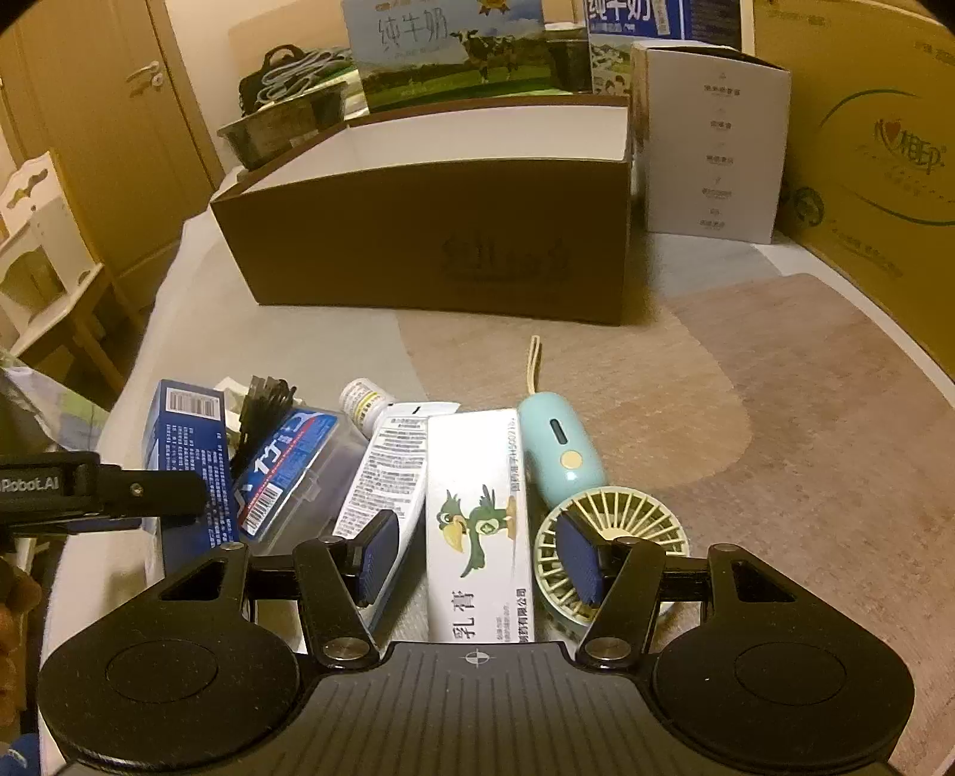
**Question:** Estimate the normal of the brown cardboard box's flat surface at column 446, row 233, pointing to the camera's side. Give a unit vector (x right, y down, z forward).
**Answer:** [-0.29, 0.73, -0.62]

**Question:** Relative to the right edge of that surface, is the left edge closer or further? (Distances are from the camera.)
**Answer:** Further.

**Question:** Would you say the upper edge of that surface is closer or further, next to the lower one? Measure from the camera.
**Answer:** Closer.

